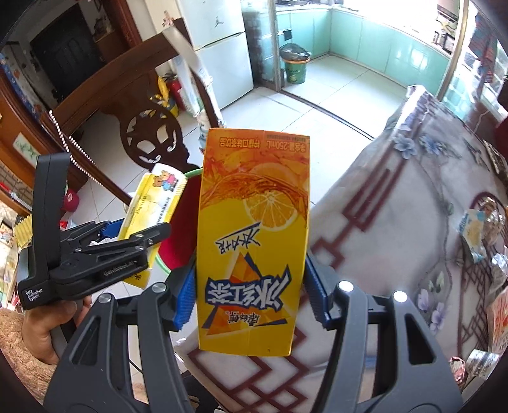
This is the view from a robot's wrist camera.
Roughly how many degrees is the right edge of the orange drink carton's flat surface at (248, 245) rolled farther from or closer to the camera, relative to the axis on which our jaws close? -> 2° closer to the camera
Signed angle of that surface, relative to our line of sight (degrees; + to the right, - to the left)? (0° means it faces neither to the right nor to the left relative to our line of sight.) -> -3
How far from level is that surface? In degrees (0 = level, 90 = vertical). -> 25°
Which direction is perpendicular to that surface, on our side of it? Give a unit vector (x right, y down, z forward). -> (-0.02, -0.02, -1.00)
